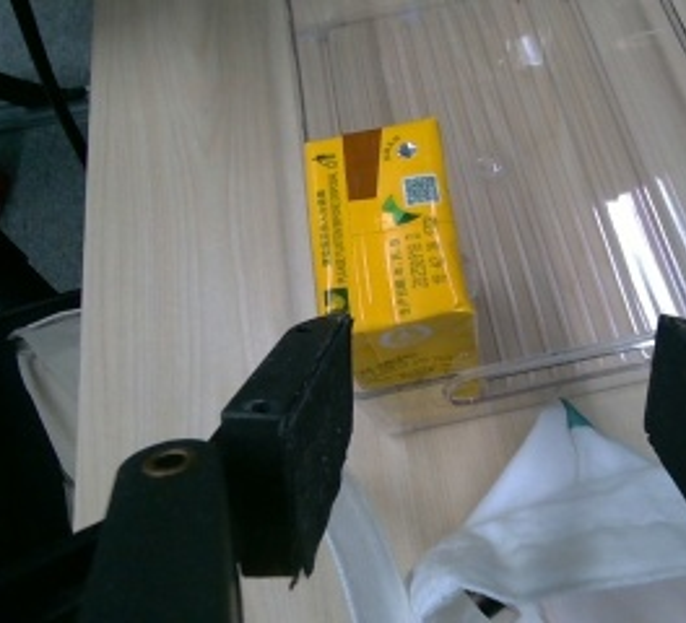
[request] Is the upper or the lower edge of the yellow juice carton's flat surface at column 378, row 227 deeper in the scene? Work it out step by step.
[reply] Normal (right, down, forward): [-0.26, -0.38, -0.89]
Result: the upper edge
